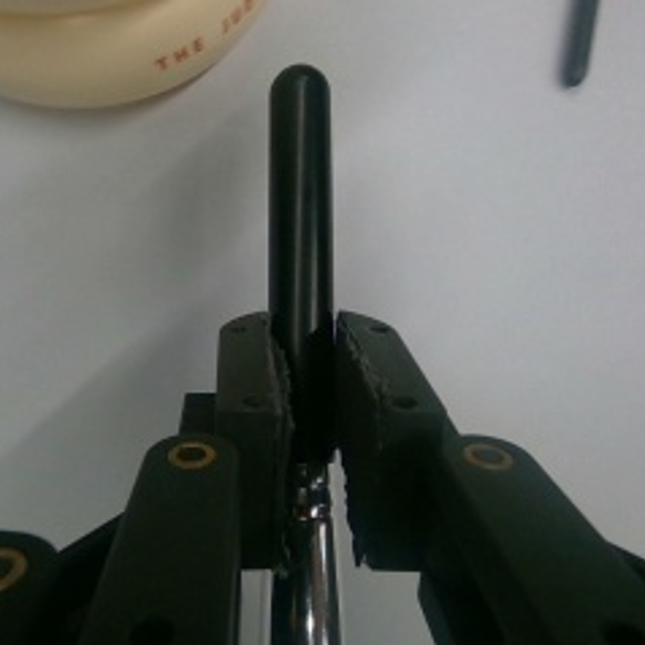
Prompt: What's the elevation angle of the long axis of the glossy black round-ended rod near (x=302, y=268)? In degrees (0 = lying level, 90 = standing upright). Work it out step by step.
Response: Ends: lower (x=309, y=459); upper (x=295, y=66)
Axis, upper to lower (right, down, forward): (0.04, 1.00, -0.09)
Up: (0.15, -0.19, -0.97)
Result: 5 deg.

